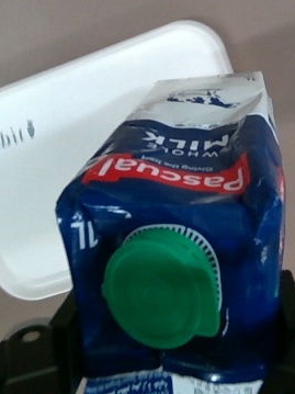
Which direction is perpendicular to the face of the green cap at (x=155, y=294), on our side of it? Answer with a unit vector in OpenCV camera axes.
x=-0.21, y=0.34, z=-0.91

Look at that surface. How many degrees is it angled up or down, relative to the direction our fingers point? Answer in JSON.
{"direction": "down", "degrees": 5}

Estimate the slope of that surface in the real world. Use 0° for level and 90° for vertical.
10°.

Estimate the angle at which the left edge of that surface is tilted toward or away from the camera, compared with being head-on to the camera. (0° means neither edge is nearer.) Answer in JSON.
{"direction": "away", "degrees": 13}

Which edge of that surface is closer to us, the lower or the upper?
Upper.

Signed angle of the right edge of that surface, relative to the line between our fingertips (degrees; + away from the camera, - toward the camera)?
-4

